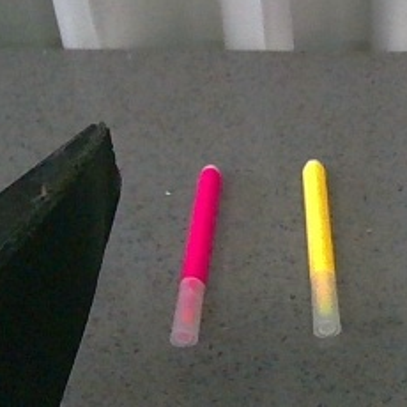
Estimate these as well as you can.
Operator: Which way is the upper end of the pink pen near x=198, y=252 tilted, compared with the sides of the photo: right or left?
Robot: right
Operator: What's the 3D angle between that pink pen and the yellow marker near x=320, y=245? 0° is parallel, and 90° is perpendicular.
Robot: 3 degrees
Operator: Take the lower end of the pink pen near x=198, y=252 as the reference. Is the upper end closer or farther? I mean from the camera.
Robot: farther
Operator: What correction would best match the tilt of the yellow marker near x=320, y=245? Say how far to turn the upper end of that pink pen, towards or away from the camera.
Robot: 0 degrees
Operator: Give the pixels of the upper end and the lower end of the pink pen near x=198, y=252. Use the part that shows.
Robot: x=211, y=165 and x=183, y=346
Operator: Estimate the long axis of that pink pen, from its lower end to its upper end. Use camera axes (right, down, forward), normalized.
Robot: [0.10, -0.74, 0.66]
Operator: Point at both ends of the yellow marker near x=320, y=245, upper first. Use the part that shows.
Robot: x=312, y=160 and x=328, y=336
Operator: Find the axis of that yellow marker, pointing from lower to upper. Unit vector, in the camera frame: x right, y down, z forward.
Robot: [0.04, -0.75, 0.66]
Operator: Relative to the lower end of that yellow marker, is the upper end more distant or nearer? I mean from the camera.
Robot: more distant
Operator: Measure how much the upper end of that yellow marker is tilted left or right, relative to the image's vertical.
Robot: left by 5 degrees
